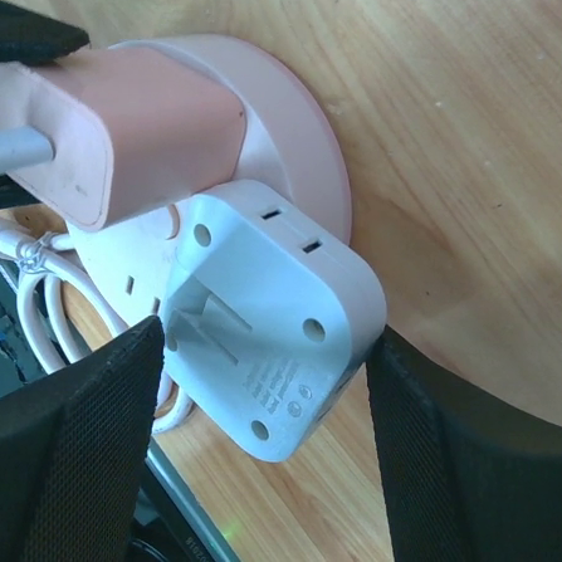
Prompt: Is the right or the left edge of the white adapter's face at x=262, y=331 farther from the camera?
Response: the left edge

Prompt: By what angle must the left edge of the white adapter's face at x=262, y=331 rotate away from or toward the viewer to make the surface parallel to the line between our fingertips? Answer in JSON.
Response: {"turn": "toward", "degrees": 35}

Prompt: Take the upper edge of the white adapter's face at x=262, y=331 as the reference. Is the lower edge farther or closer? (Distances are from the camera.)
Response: farther

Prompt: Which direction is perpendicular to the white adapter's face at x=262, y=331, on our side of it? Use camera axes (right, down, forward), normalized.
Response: [-0.59, 0.33, -0.74]

